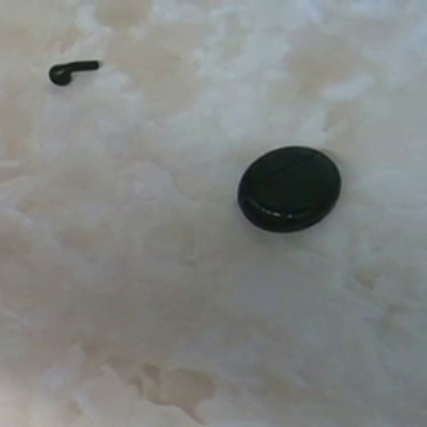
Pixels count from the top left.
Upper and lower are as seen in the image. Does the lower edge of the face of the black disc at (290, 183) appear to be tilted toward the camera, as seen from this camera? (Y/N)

Y

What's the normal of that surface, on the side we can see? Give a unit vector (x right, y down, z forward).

(0.05, -0.52, -0.85)

